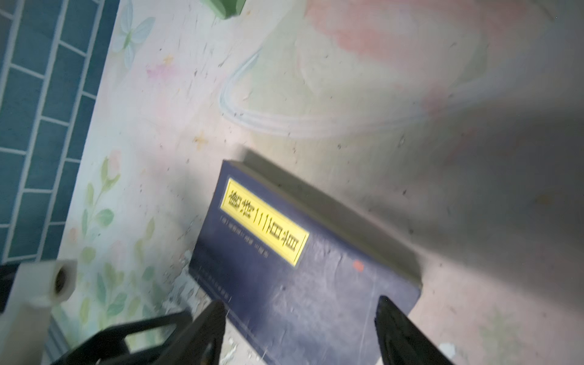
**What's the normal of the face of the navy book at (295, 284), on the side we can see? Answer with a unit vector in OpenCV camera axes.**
x=-0.43, y=-0.04, z=-0.90

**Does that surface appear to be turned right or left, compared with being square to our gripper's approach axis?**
left

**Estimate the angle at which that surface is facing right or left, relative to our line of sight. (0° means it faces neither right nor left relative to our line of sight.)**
26 deg left

